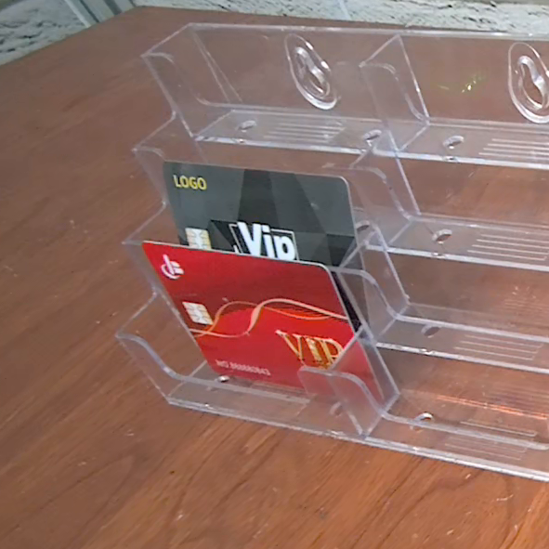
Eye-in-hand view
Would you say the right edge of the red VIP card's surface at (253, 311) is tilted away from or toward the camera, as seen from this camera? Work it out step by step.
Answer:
Normal (right, down, forward): (-0.71, 0.41, -0.57)
Result: Toward the camera.
